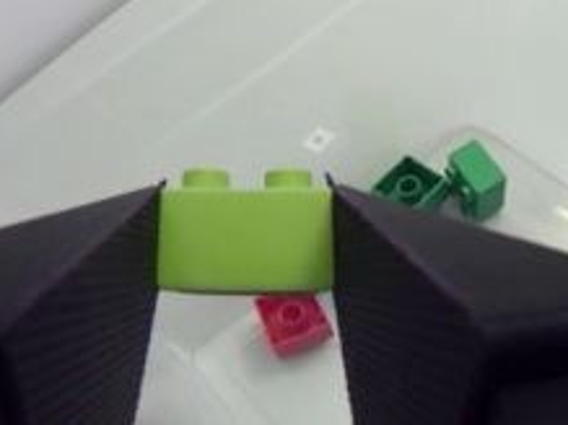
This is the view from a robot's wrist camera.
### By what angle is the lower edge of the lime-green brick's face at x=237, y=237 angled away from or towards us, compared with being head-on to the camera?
5 degrees away

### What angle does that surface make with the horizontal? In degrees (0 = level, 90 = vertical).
38 degrees

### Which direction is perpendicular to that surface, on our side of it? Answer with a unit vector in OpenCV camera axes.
x=0.08, y=0.05, z=-1.00

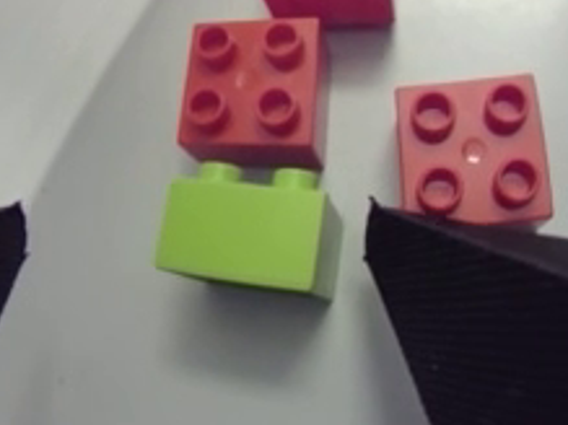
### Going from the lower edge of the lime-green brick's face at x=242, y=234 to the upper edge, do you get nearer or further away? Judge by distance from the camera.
Further away

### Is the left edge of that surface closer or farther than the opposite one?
Farther

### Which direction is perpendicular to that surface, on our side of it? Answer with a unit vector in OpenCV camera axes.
x=-0.19, y=-0.22, z=-0.96

